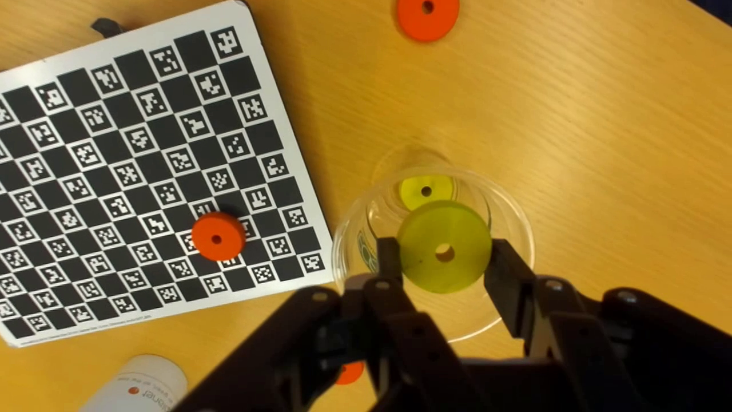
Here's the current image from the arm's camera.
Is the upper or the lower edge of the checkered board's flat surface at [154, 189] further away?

lower

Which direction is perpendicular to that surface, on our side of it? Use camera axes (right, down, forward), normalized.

(-0.03, 0.44, -0.90)

